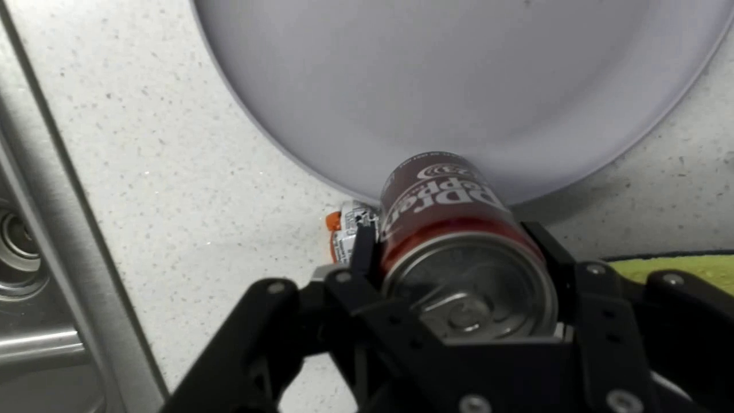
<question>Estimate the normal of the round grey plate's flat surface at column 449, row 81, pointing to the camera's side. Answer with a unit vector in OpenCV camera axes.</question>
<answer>[-0.05, 0.32, -0.95]</answer>
